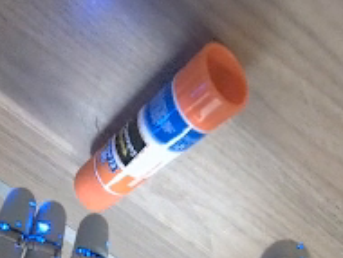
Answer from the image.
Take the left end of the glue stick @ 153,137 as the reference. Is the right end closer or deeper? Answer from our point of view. Closer
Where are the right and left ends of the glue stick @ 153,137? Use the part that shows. 238,60 and 80,202
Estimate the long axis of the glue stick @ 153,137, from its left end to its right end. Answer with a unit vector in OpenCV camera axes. [0.66, -0.50, -0.56]
